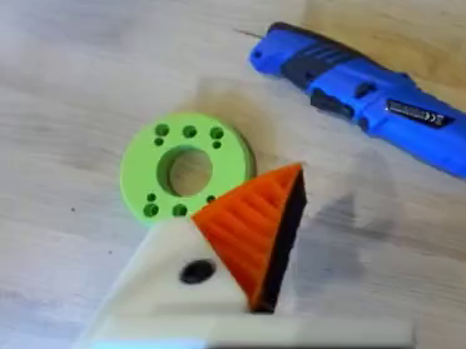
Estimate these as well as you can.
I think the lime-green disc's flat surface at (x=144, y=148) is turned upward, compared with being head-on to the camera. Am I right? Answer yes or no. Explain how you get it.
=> Normal (right, down, forward): x=-0.23, y=-0.14, z=-0.96
Result: Yes.
